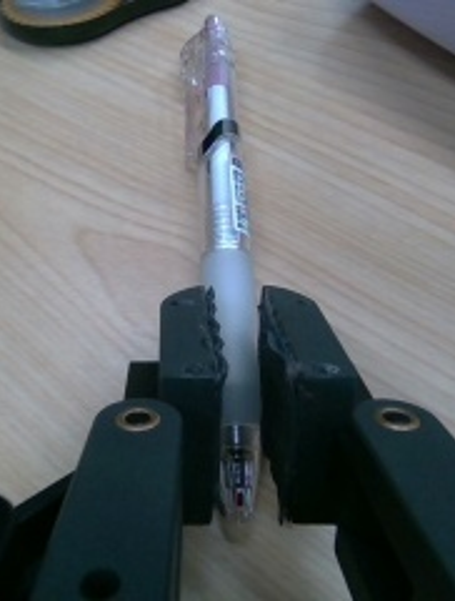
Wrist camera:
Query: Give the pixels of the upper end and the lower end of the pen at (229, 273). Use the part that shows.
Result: (201, 17) and (256, 521)
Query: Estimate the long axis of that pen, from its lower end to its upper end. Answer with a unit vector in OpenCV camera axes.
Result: (-0.09, -0.86, 0.50)
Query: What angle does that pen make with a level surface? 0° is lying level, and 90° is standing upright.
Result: 2 degrees
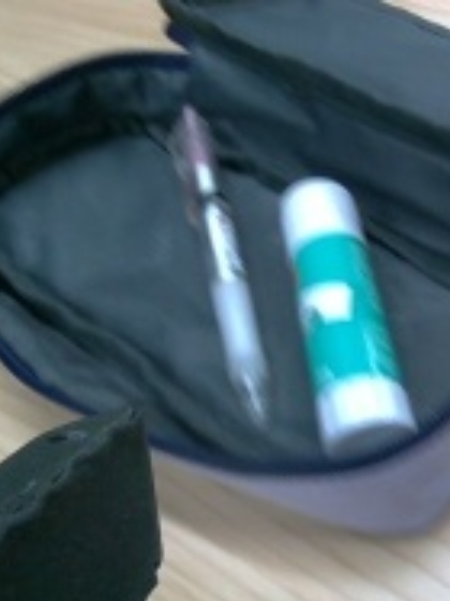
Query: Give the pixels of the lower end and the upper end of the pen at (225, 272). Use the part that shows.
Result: (263, 423) and (183, 107)
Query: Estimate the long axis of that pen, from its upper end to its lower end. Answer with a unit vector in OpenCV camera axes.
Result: (0.16, 0.74, -0.65)
